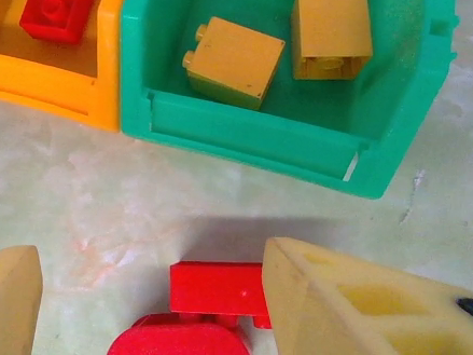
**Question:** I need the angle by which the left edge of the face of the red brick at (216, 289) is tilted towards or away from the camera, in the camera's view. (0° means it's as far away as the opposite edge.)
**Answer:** Away by 3°

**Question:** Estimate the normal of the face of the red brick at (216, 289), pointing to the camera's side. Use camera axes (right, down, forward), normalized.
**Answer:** (-0.01, -0.14, -0.99)

